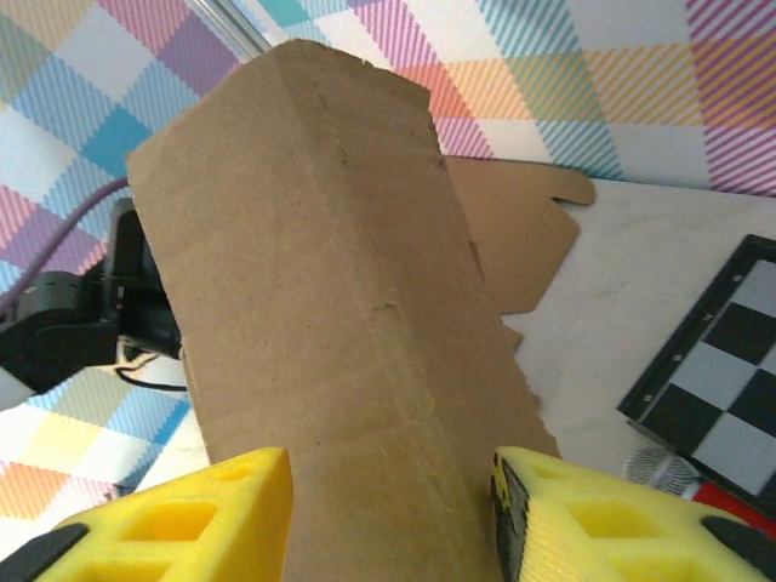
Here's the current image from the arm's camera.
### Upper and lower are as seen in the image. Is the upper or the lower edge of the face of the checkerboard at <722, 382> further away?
Upper

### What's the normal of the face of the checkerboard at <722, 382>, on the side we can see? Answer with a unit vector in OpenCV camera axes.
(-0.56, -0.48, -0.68)

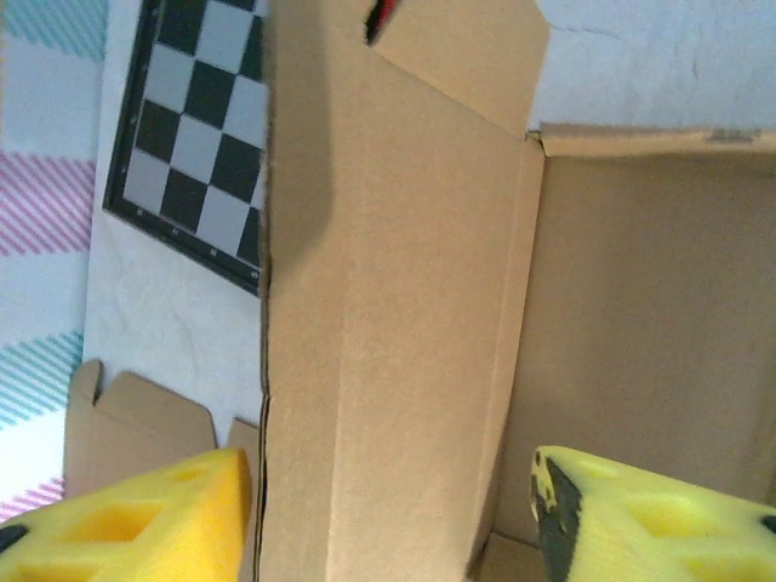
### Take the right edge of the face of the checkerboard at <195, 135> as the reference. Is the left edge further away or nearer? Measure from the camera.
Further away

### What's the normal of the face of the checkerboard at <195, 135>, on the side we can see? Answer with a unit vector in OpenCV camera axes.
(-0.37, 0.15, -0.92)

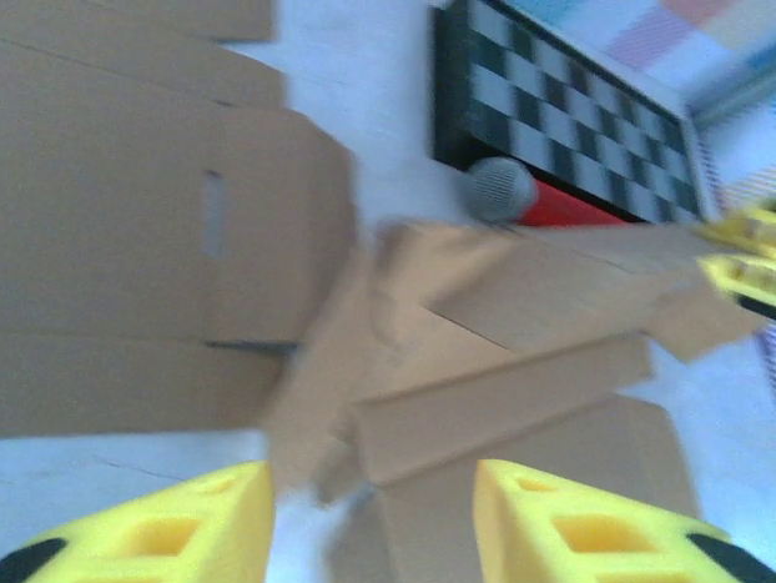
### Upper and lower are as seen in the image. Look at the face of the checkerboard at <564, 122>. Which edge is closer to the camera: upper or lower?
Lower

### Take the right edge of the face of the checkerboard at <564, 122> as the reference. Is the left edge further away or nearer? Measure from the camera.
Nearer

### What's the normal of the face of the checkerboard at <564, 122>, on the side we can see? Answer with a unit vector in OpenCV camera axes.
(0.52, -0.30, -0.80)

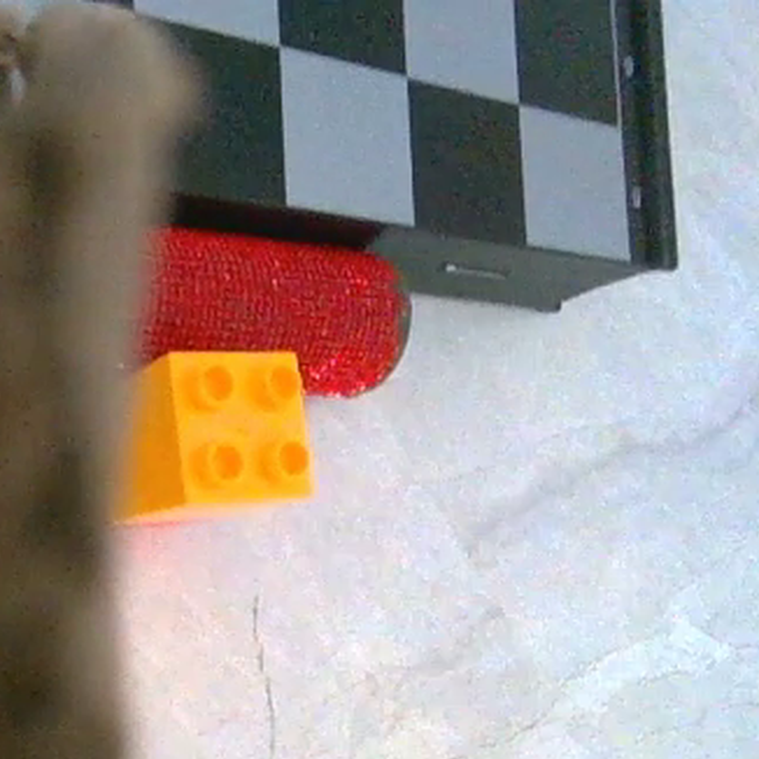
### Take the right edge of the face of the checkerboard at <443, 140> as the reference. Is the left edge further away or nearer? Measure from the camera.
Nearer

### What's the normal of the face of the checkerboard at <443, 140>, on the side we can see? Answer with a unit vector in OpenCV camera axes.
(0.65, -0.21, -0.73)

